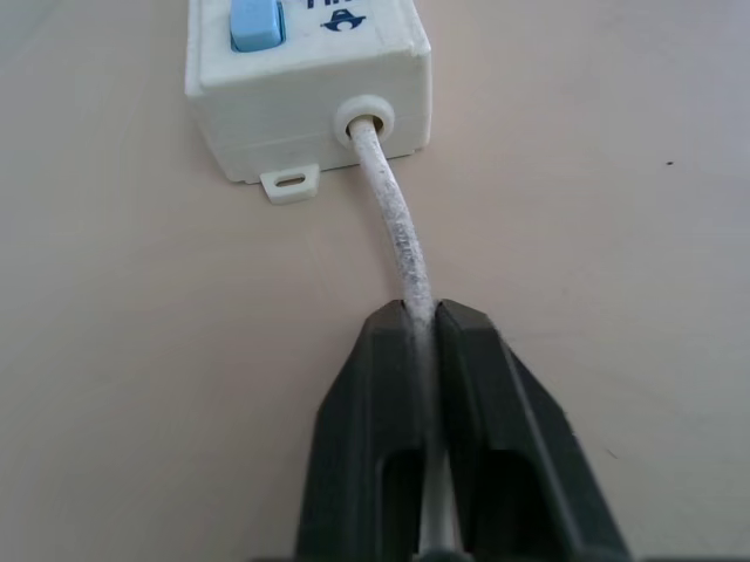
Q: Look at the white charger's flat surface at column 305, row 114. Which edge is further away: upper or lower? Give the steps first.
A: Normal (right, down, forward): (0.13, 0.81, -0.57)
Result: Lower.
